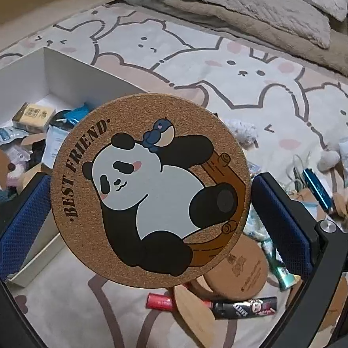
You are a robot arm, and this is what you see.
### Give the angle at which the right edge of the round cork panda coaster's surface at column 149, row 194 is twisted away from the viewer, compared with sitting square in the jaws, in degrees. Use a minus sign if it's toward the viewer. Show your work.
Normal (right, down, forward): x=0.11, y=0.07, z=-0.99
Line between the fingertips: x=1.00, y=-0.01, z=0.08
Result: 1

